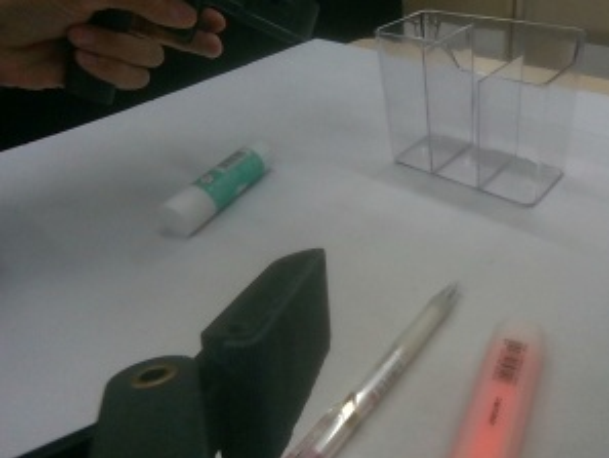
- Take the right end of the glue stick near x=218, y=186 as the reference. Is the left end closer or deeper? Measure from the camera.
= Closer.
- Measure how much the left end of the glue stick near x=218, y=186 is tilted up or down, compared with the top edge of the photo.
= Down by 37°.
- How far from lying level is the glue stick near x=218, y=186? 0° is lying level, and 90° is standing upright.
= 0°.
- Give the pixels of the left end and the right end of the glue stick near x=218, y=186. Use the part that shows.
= x=165, y=227 and x=268, y=148
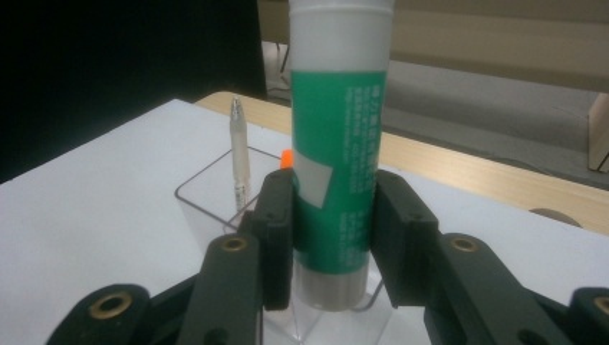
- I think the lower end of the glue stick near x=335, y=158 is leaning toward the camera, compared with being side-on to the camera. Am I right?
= No.
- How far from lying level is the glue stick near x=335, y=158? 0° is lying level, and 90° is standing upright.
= 70°.
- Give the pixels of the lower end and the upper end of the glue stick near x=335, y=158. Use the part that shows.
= x=325, y=309 and x=346, y=0
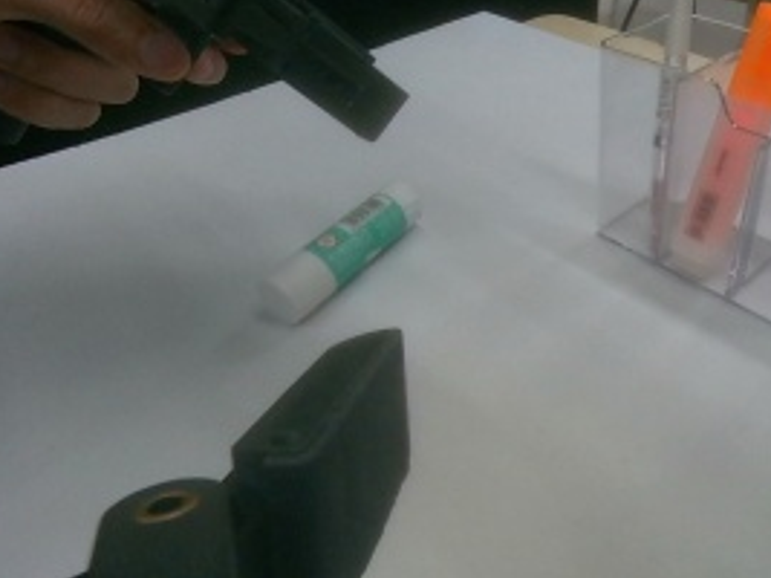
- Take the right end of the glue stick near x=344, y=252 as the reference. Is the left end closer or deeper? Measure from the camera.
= Closer.
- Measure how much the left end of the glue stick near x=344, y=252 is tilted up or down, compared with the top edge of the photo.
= Down by 39°.
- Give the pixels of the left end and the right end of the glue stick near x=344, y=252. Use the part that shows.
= x=269, y=313 and x=416, y=193
